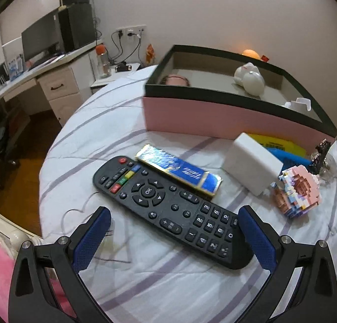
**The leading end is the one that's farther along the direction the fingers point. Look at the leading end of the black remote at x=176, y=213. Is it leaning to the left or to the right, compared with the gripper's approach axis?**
Left

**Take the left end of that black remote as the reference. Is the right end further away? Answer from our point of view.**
No

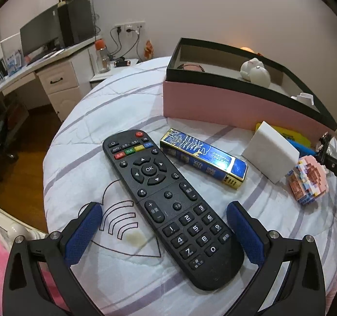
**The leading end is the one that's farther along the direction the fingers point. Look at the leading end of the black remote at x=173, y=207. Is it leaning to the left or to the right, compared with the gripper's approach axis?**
Left

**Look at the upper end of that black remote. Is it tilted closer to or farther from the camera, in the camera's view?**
Farther

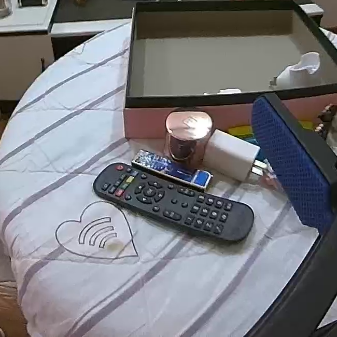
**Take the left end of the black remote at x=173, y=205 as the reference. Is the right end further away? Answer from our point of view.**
No

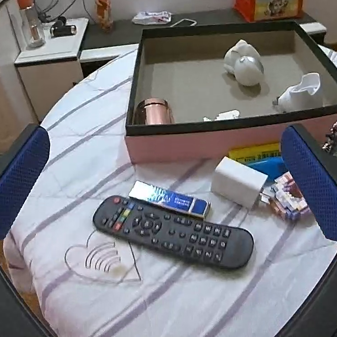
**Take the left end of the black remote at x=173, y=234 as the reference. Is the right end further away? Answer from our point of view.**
No

